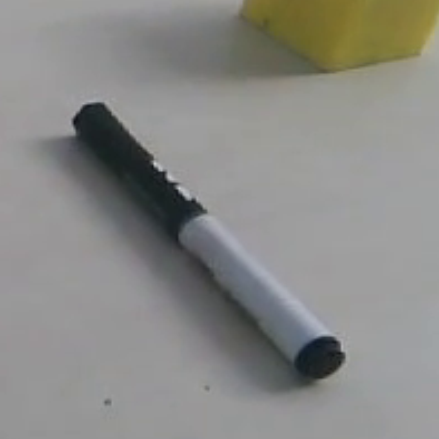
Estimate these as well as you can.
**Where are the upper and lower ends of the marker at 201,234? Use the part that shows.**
80,110 and 335,371

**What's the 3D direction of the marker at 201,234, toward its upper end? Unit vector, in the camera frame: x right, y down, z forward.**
[-0.53, -0.57, 0.63]

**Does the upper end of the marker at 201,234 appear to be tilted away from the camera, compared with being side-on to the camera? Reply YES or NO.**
YES

